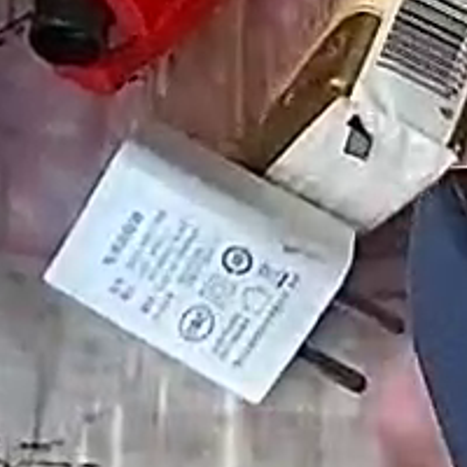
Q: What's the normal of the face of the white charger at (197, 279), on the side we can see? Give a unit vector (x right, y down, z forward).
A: (-0.11, 0.35, -0.93)
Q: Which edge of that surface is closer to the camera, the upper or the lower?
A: The upper edge
